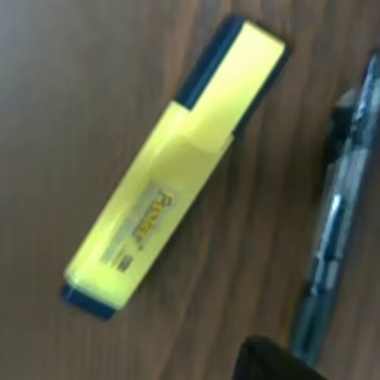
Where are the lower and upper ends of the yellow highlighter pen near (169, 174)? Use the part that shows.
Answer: (79, 309) and (263, 30)
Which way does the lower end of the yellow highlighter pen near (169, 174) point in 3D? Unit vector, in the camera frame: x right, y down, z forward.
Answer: [-0.54, 0.82, 0.18]
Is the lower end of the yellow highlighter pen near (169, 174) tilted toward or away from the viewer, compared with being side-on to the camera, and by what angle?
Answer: 11° away from the viewer
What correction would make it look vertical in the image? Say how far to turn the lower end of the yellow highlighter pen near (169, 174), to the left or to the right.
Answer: turn it 33° to the right
